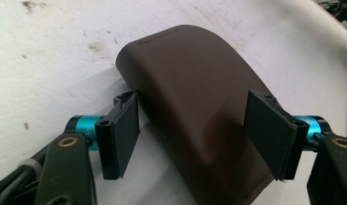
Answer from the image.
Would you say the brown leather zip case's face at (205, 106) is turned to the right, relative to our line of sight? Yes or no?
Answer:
Yes
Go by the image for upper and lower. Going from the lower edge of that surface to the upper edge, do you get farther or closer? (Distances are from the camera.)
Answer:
Farther
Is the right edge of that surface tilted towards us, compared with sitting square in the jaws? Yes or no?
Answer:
No
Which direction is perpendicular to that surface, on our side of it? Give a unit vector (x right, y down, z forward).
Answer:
x=0.40, y=-0.42, z=-0.82
